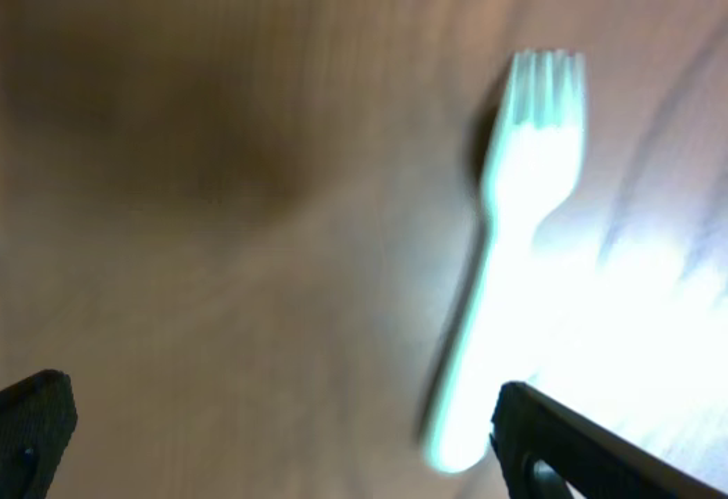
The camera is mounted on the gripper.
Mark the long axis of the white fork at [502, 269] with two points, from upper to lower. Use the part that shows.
[558, 51] and [448, 474]
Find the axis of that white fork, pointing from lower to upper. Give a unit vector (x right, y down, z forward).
x=0.12, y=-0.93, z=-0.36
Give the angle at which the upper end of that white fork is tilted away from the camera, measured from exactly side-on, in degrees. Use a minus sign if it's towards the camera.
-24
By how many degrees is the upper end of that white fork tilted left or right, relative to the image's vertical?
15 degrees right
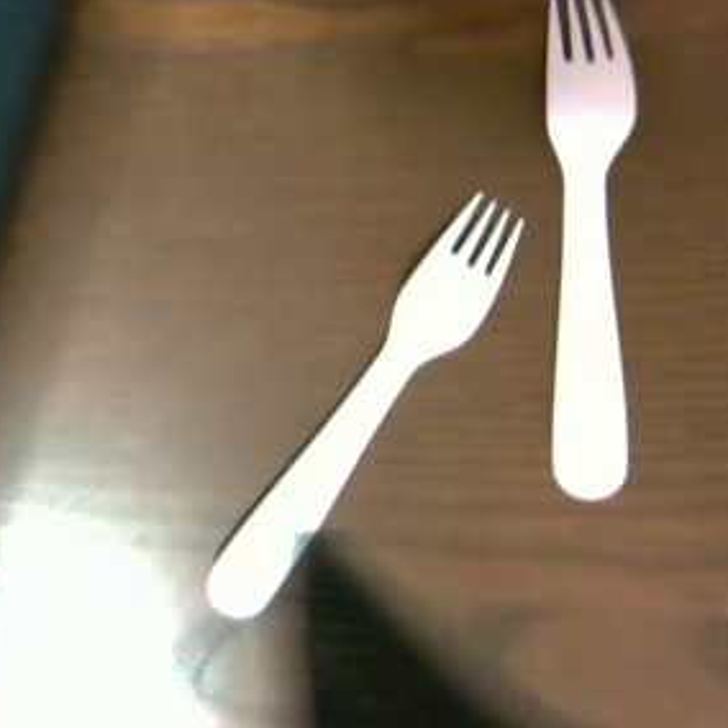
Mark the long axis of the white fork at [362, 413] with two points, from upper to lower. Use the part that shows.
[507, 210] and [218, 610]
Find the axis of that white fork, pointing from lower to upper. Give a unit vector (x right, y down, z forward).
x=0.57, y=-0.82, z=-0.02
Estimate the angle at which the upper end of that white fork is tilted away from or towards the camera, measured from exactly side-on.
4 degrees towards the camera
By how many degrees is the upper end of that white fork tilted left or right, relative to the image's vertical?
36 degrees right
